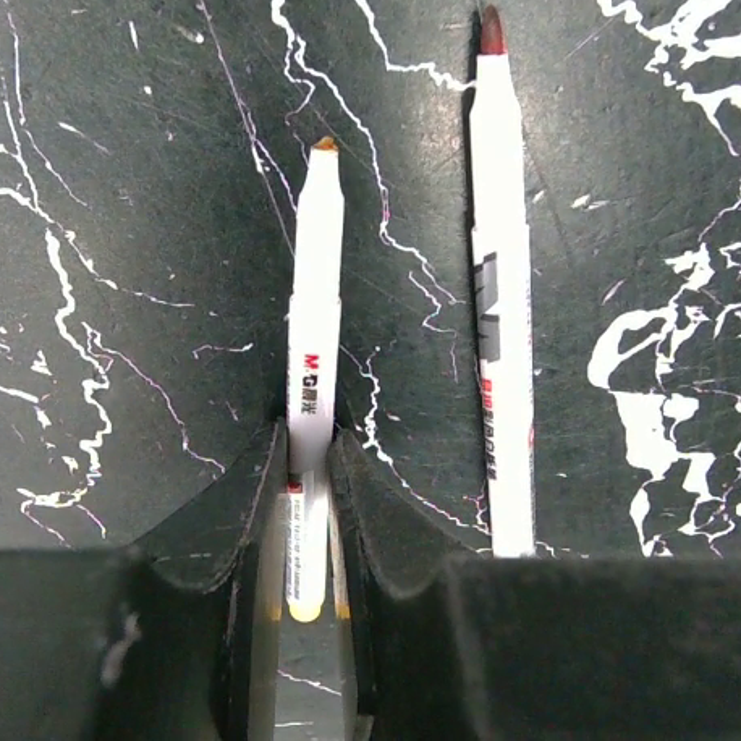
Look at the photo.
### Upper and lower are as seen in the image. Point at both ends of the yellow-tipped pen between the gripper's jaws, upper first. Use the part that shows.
(322, 137) and (301, 622)

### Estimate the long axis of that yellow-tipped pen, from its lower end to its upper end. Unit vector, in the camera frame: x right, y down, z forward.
x=0.09, y=-0.84, z=-0.53

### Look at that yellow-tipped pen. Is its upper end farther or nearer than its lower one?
nearer

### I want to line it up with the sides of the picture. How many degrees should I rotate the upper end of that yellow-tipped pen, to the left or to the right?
turn it to the left by 3°

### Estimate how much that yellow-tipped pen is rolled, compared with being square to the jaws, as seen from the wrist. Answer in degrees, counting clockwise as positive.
2

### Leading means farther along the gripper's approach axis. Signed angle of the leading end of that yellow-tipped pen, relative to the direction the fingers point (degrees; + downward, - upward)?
-71

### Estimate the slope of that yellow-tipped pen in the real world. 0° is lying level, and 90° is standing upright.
3°

